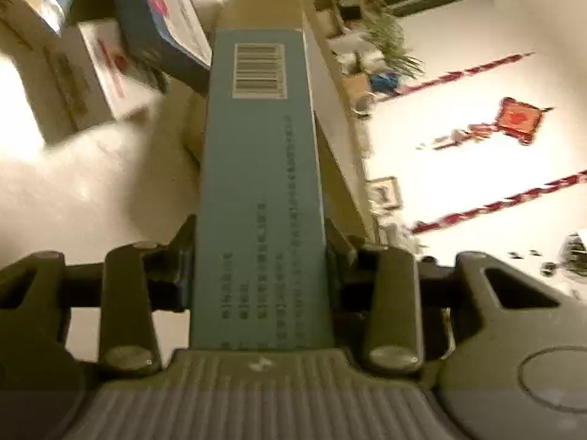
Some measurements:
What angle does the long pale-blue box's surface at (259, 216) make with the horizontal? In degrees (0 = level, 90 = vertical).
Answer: 67 deg
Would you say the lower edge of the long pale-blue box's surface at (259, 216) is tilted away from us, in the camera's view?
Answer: Nope
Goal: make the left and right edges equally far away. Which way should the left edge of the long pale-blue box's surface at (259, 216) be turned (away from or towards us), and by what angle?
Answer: 0 deg
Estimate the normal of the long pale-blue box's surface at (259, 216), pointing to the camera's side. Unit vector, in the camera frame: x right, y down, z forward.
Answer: [0.06, -0.45, -0.89]
